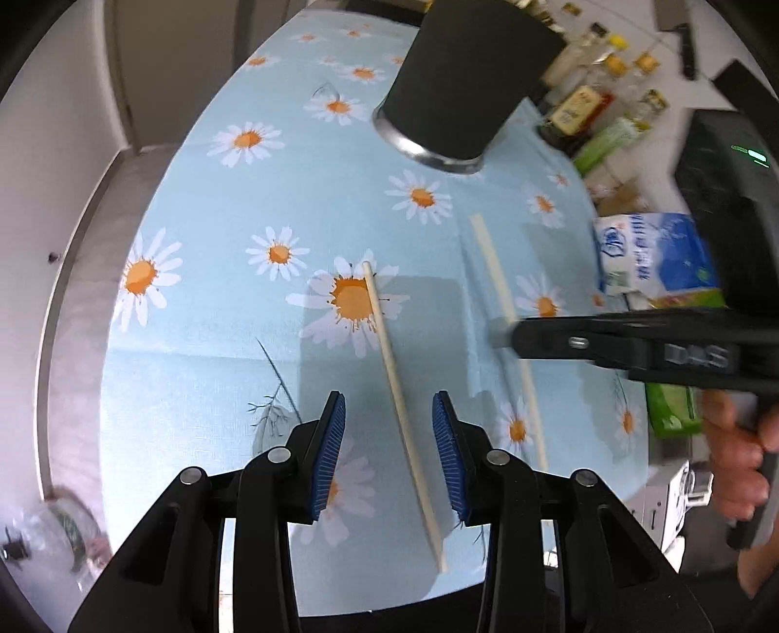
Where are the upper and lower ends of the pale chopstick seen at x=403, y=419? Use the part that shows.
x=364, y=261 and x=444, y=573

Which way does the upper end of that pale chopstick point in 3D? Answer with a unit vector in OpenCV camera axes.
(-0.24, -0.94, 0.26)

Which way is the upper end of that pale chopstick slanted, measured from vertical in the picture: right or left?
Left

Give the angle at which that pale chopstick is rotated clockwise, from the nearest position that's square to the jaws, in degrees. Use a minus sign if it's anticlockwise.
-16

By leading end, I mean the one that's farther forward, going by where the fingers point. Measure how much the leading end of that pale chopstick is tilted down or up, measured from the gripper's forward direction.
Up by 61°

